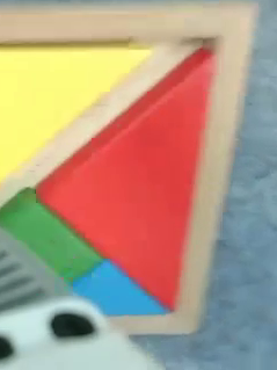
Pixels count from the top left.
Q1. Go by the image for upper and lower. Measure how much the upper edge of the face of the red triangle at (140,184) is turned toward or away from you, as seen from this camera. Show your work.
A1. Normal (right, down, forward): x=0.35, y=0.48, z=-0.81
Result: 31° toward

